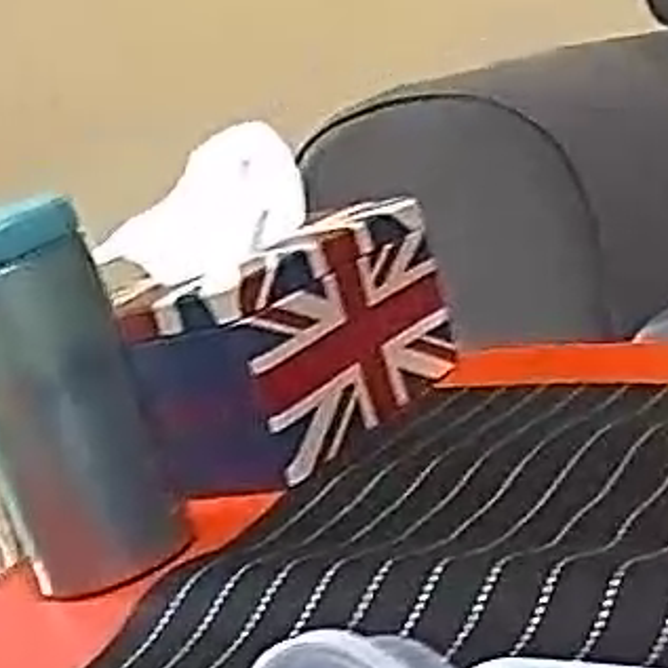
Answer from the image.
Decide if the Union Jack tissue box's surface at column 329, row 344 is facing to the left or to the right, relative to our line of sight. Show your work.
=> Normal (right, down, forward): (0.83, -0.11, -0.55)
Result: to the right
